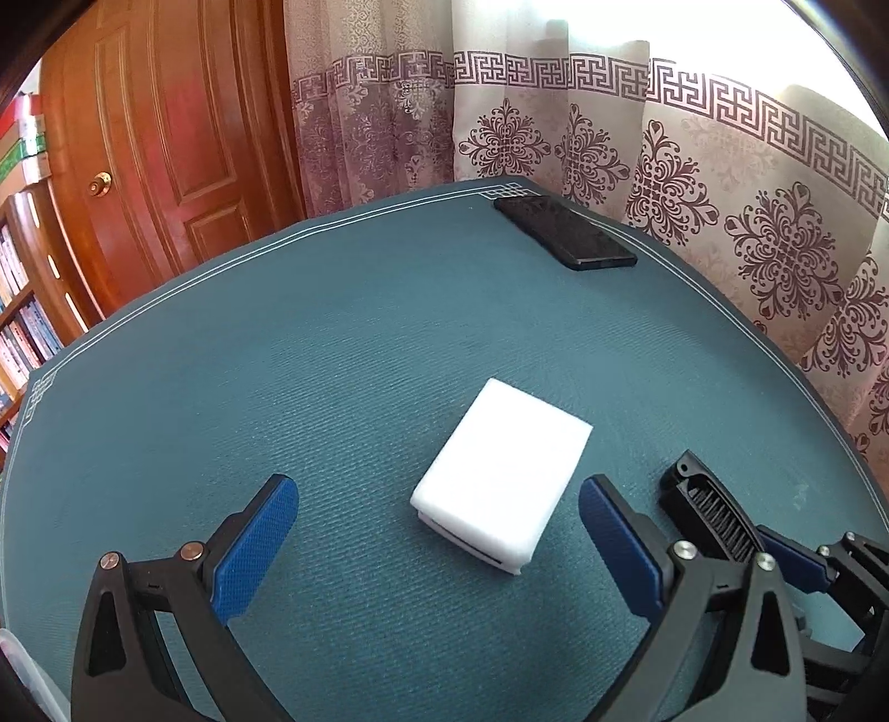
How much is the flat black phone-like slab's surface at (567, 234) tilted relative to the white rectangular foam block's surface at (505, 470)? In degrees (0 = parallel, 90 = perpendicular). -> 6°.
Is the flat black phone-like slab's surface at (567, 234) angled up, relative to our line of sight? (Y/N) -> Y
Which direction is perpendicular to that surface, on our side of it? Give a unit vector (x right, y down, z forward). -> [-0.04, -0.70, -0.71]
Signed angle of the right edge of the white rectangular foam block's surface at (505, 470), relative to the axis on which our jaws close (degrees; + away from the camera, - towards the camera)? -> -1
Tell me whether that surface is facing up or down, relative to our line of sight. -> Up.
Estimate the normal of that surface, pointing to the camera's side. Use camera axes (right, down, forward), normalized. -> [0.01, -0.63, -0.78]
